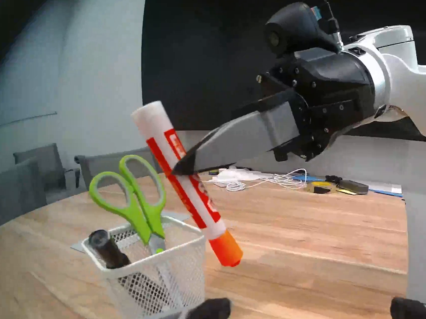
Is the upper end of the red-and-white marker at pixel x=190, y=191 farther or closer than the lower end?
Closer

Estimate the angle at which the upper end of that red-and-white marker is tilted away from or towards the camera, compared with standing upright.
1° towards

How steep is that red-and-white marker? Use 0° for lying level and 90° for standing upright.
66°

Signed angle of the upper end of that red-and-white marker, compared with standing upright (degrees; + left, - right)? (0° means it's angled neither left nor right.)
24

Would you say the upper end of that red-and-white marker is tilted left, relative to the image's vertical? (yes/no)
Yes

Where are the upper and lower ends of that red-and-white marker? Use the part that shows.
x=142, y=106 and x=237, y=264

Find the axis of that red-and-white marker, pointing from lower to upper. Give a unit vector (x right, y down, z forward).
[-0.45, -0.88, -0.14]

